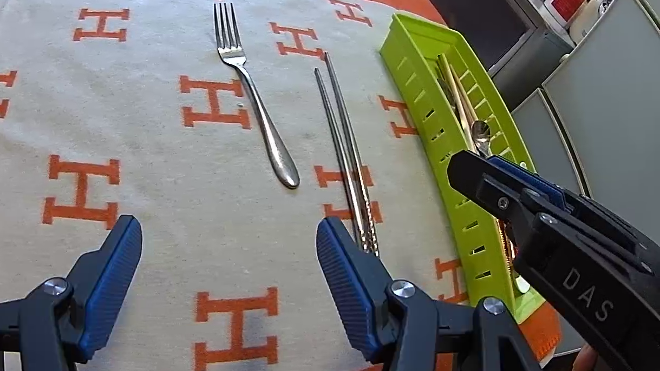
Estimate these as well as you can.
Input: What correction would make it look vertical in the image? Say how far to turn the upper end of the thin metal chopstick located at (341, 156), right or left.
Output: Turn it right by 15 degrees
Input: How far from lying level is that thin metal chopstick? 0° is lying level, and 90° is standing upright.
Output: 0 degrees
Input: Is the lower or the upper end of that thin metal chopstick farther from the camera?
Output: The upper end
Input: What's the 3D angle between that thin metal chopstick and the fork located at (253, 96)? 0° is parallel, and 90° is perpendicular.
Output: 13 degrees
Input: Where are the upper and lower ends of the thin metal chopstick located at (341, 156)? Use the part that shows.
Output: (315, 68) and (362, 246)
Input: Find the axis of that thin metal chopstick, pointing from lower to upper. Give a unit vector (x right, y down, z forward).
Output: x=-0.21, y=-0.91, z=0.34
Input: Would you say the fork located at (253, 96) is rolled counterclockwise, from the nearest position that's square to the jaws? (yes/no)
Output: Yes
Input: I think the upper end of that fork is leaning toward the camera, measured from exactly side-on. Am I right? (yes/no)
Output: No
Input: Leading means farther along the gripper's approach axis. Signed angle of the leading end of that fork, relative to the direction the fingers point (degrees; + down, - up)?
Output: -46
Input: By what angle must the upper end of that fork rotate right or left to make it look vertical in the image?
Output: Turn it right by 24 degrees
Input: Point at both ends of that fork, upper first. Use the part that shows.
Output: (212, 5) and (293, 189)
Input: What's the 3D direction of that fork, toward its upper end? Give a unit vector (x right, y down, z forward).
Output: x=-0.40, y=-0.89, z=0.23
